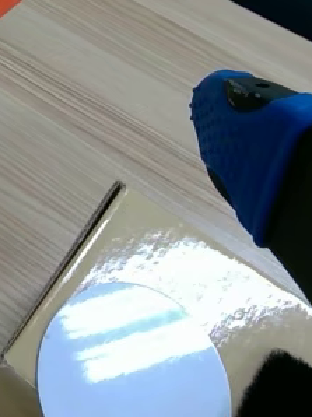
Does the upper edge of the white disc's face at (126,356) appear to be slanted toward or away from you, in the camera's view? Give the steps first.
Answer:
Normal (right, down, forward): (0.30, -0.45, -0.84)
Result: away from me
